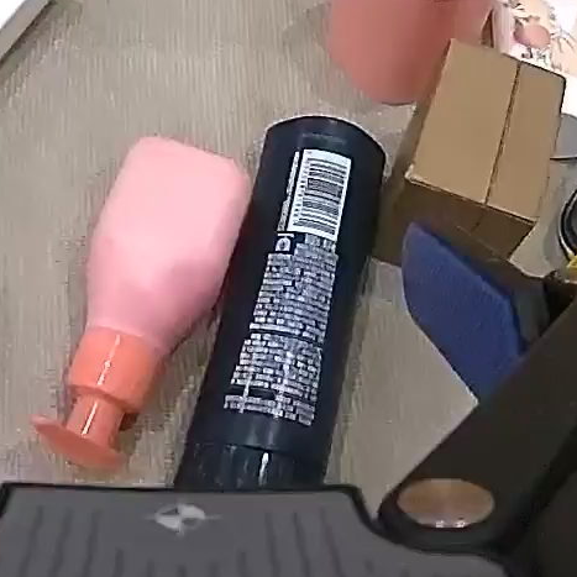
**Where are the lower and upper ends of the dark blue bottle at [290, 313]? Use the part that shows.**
[243, 507] and [332, 116]

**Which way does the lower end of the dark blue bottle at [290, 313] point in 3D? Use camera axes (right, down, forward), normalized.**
[-0.20, 0.91, -0.37]

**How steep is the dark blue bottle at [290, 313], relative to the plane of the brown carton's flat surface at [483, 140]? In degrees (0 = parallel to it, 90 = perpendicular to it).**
1 degree

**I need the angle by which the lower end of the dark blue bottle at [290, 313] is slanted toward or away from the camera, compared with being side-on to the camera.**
toward the camera by 22 degrees

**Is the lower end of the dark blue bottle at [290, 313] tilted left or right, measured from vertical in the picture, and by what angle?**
left by 13 degrees

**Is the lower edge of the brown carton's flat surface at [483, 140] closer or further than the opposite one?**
closer

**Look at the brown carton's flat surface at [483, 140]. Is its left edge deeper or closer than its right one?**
closer

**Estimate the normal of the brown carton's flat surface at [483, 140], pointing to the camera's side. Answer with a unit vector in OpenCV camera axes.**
[0.18, -0.36, -0.92]

